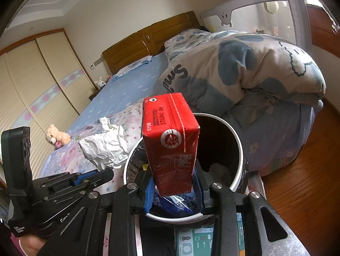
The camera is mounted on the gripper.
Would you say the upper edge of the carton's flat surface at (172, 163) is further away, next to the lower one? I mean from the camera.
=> no
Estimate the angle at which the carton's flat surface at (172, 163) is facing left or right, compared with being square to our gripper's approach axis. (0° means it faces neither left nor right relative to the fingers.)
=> right by 5°
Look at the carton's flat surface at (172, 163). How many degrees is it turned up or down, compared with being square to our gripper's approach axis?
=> down by 22°
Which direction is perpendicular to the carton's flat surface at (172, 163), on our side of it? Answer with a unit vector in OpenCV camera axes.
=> [0.06, 0.60, -0.80]
